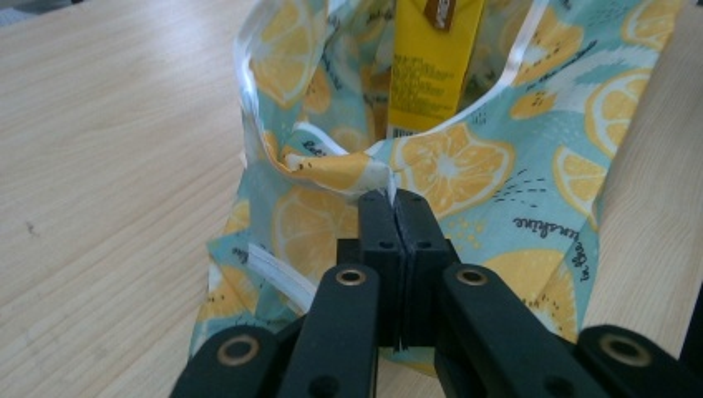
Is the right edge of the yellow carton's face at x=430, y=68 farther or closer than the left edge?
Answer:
closer
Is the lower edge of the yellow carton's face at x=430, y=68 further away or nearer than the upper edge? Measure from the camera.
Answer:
further away
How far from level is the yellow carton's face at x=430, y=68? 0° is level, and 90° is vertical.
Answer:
87 degrees
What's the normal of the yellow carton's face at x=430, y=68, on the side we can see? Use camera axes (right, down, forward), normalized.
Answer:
x=-0.31, y=0.71, z=-0.64
